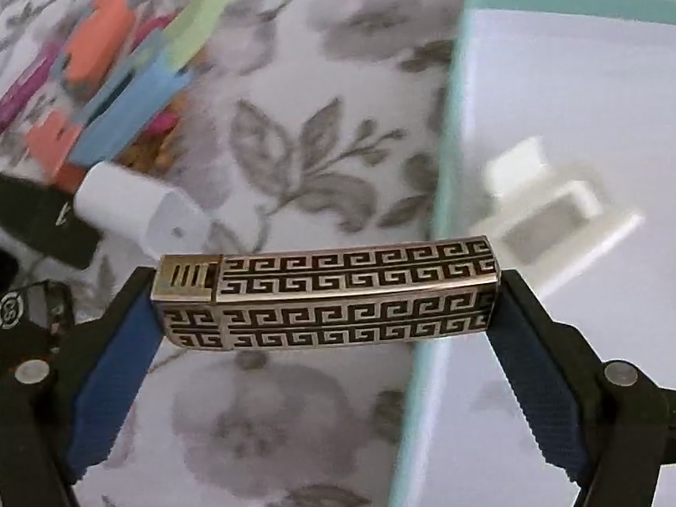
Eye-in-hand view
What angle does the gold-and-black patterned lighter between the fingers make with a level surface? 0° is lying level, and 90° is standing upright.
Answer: 13 deg.
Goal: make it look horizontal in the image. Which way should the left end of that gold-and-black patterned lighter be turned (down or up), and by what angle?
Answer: Turn it 5 deg up.
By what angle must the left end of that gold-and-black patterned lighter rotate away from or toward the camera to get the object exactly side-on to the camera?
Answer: Turn it 1 deg away from the camera.
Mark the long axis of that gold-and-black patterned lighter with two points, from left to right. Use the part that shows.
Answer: (152, 310) and (499, 277)
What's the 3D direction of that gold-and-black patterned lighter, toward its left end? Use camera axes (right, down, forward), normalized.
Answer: [-0.99, 0.10, -0.05]
